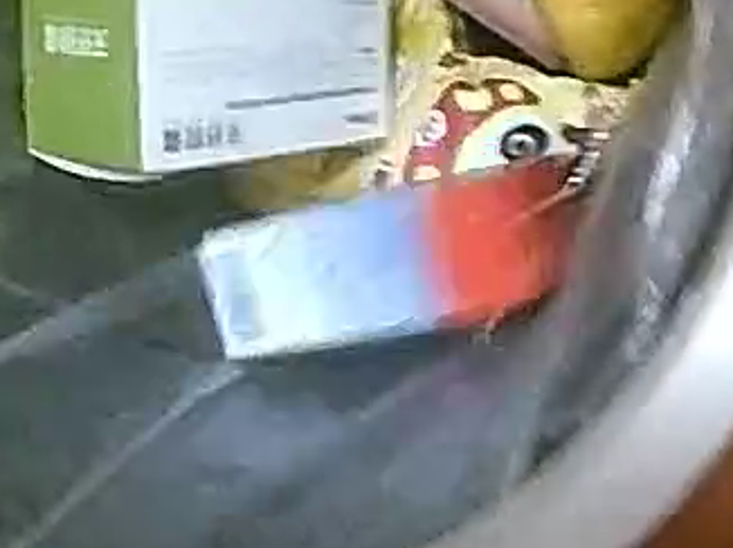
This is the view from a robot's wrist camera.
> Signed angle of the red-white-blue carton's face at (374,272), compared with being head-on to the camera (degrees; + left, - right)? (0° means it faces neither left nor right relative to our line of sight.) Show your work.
Normal (right, down, forward): (-0.13, -0.11, -0.99)
Result: 7
